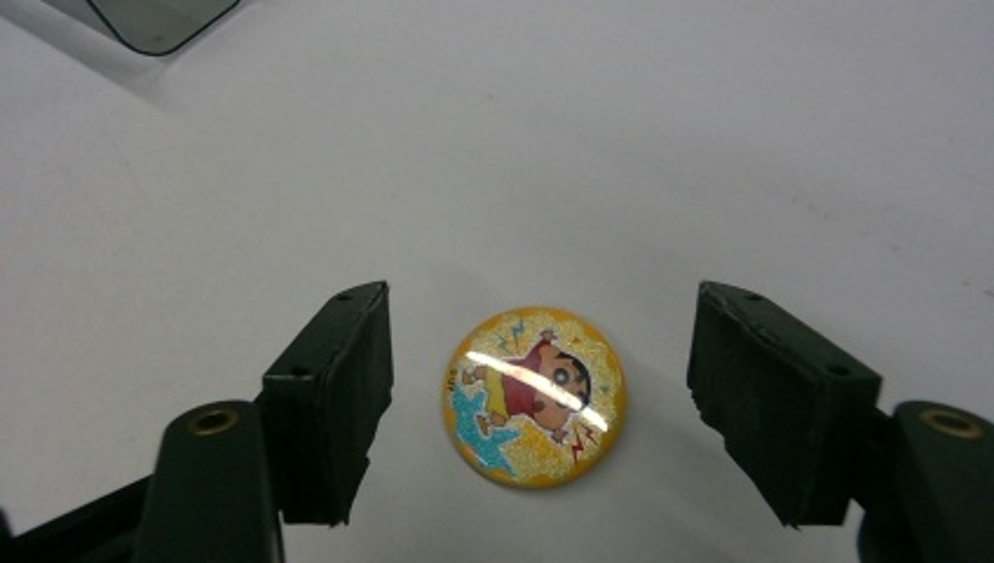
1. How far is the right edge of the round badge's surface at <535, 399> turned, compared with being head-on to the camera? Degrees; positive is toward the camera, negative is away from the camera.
1
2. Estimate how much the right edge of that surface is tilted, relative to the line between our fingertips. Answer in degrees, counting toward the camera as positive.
5
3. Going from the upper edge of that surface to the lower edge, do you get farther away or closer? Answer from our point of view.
closer
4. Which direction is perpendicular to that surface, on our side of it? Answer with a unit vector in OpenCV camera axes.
(-0.09, -0.45, -0.89)
